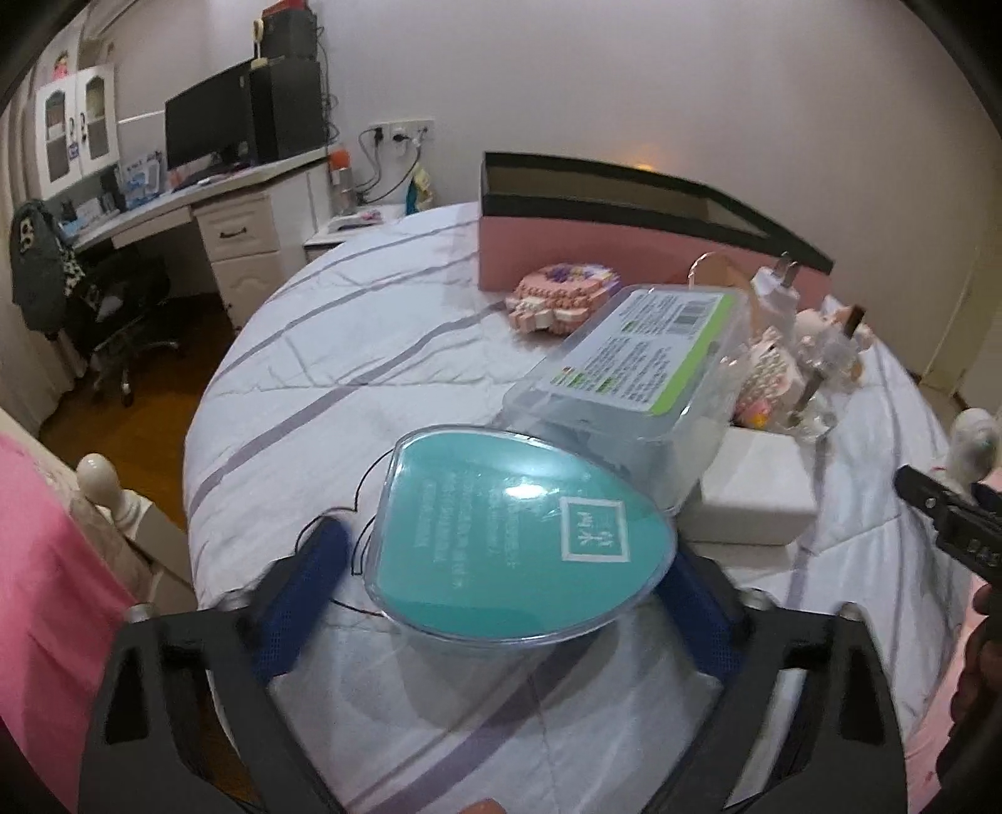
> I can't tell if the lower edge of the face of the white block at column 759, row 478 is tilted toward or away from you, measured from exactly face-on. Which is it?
Toward
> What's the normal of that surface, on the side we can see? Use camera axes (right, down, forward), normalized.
x=0.02, y=-0.72, z=-0.69
